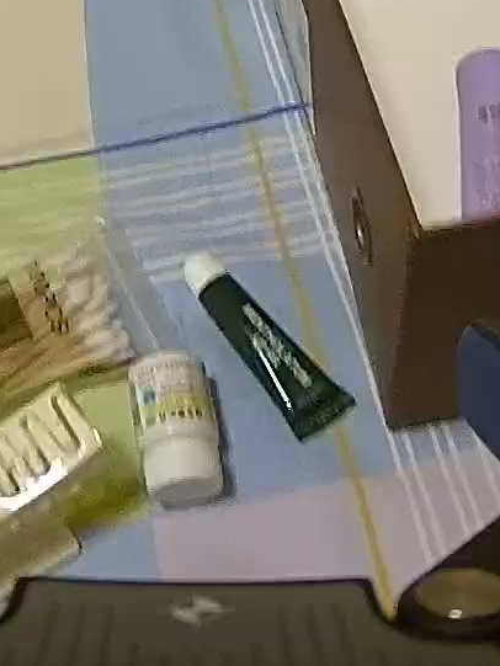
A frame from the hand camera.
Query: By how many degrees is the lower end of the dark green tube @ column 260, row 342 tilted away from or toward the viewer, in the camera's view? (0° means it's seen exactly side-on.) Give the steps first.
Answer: Ends: lower column 332, row 426; upper column 188, row 256
Axis, upper to lower (right, down, forward): (0.60, 0.72, -0.34)
Result: 19 degrees toward
